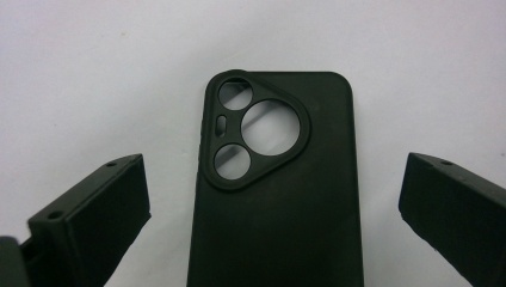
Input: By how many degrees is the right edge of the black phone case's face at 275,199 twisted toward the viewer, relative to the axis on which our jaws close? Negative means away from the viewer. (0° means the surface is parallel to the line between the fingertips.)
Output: 4
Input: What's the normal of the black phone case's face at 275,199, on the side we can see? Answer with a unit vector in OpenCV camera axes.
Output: (-0.07, -0.27, -0.96)
